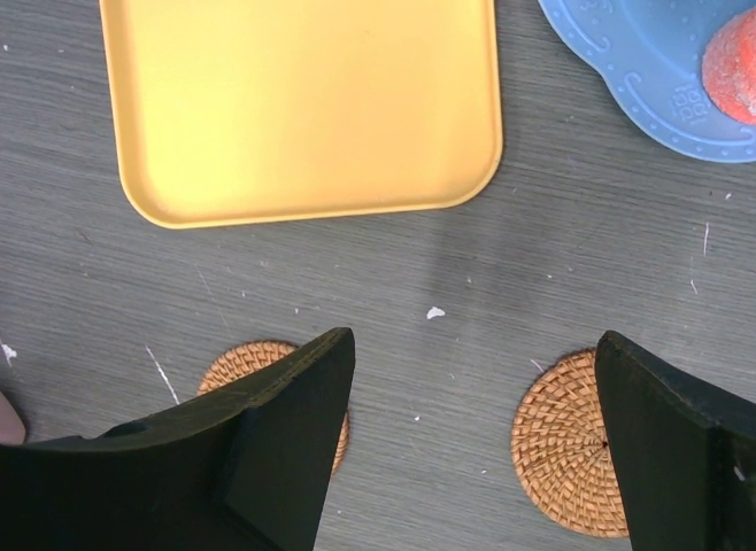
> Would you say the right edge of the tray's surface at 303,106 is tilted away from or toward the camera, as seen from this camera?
Toward.
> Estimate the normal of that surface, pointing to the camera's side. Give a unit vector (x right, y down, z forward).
[-0.30, 0.07, -0.95]
